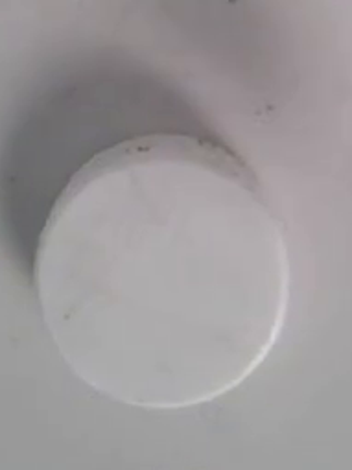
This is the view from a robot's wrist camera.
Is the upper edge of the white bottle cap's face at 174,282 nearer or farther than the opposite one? nearer
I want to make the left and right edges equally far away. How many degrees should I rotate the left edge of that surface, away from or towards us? turn it 2° away from us
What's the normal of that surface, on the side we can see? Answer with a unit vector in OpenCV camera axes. [0.03, 0.31, -0.95]
